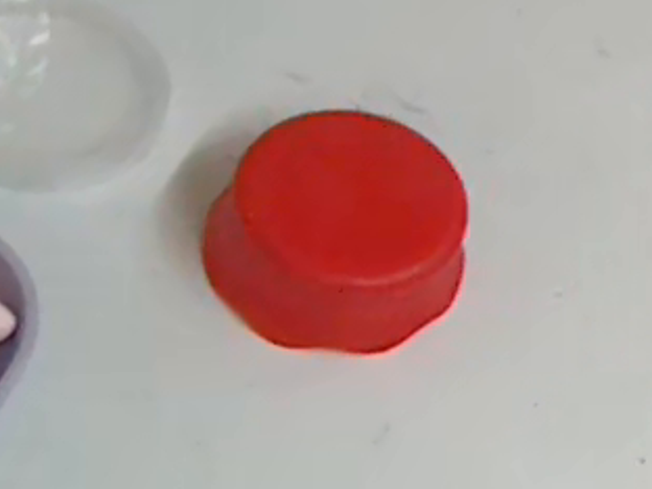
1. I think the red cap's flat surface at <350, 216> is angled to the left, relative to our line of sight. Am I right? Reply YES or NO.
NO
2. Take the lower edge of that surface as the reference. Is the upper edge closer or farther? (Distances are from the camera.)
Farther
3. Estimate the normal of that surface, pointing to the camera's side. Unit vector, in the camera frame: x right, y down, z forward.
[0.13, -0.55, -0.83]
